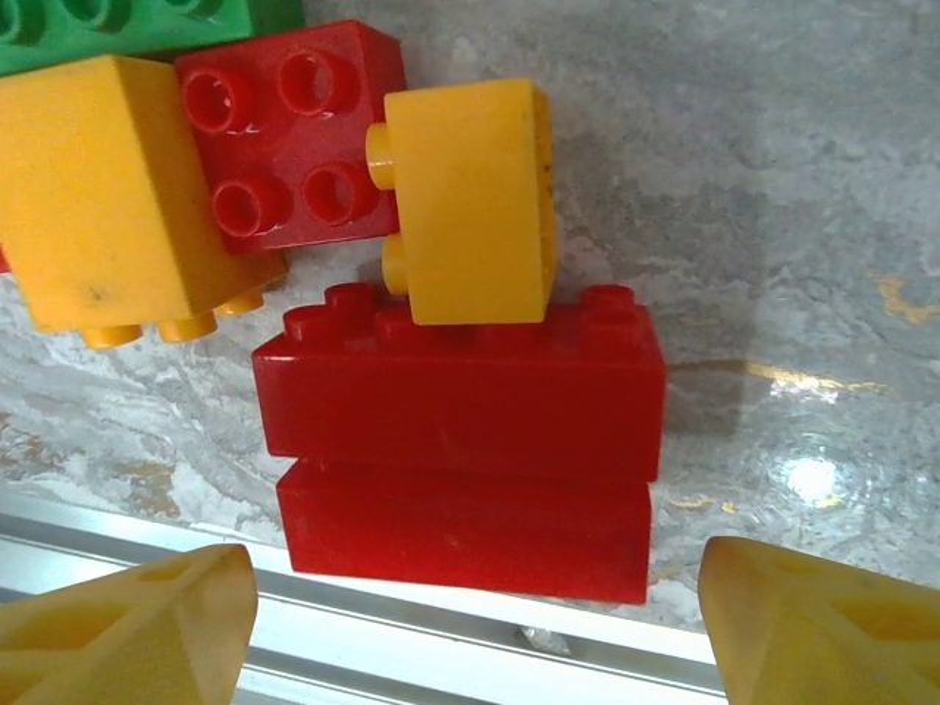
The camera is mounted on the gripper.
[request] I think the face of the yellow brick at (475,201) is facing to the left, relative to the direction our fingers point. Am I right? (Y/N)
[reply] Y
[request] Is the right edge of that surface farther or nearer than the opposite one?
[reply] nearer
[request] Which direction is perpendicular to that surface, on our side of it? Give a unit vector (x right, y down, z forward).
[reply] x=-0.20, y=0.36, z=-0.91
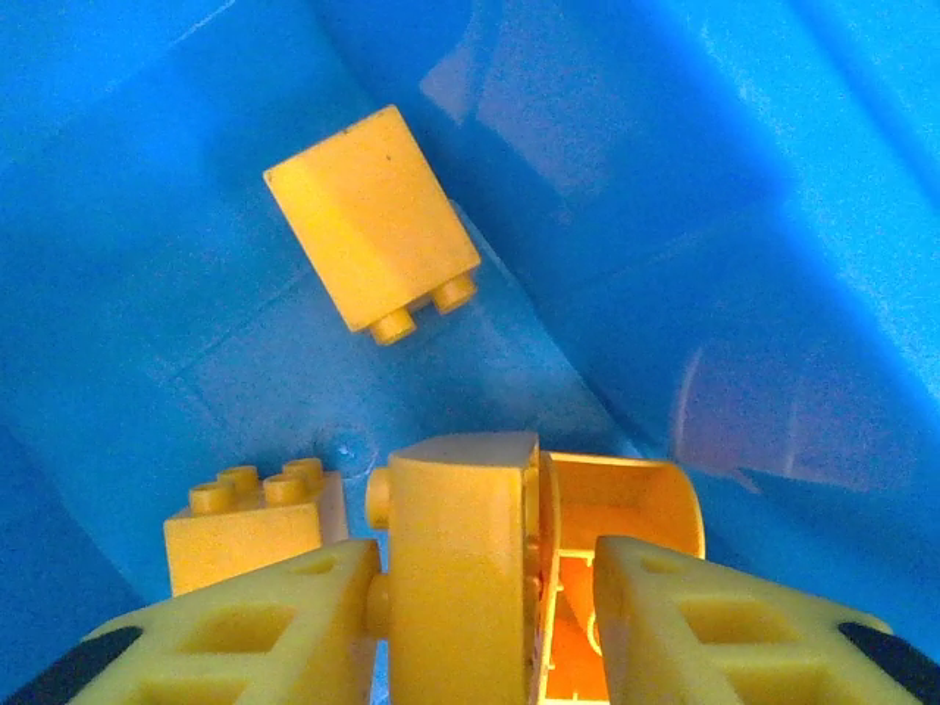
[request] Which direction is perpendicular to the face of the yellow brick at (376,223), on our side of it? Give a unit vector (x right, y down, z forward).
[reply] x=0.06, y=0.01, z=-1.00
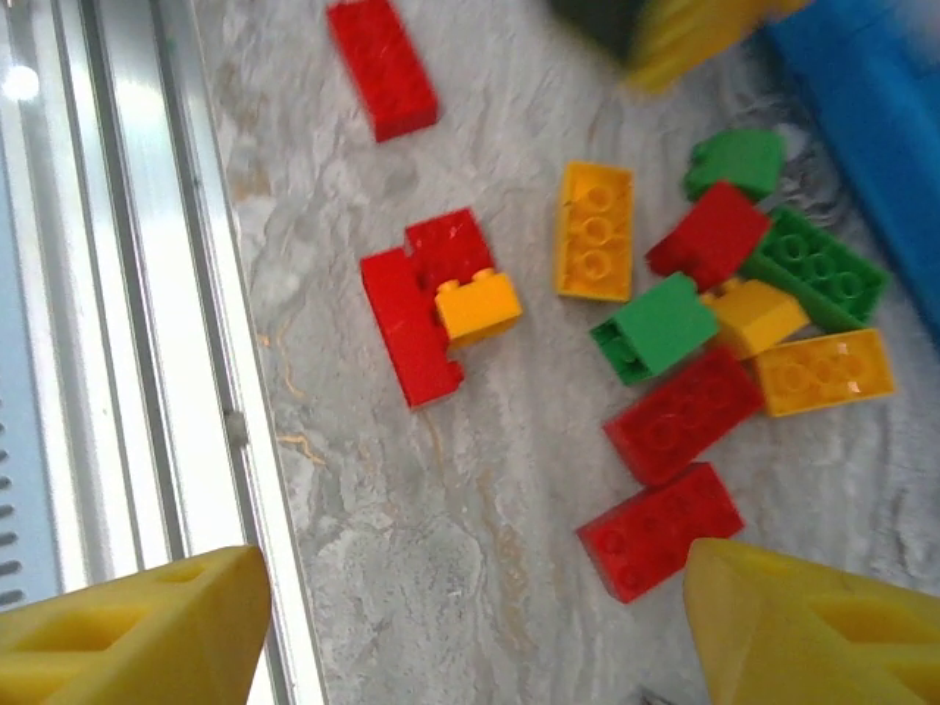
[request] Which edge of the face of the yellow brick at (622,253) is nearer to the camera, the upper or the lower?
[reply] lower
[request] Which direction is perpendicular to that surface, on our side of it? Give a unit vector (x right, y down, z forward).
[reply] x=0.05, y=-0.23, z=-0.97
